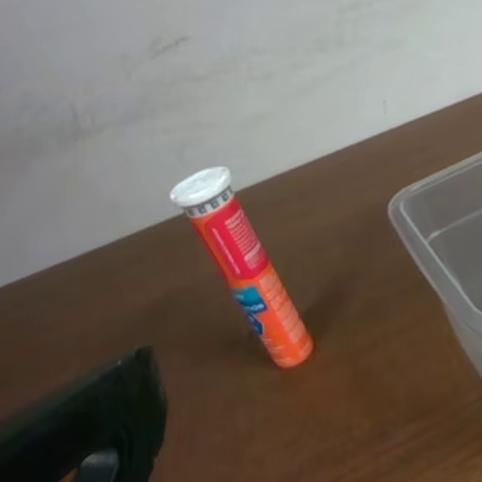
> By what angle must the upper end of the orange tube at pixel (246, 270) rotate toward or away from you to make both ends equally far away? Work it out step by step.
Ends: upper (191, 177); lower (301, 362)
Axis, lower to upper (right, down, forward): x=-0.43, y=-0.76, z=-0.49
Result: turn it 33 degrees away from me
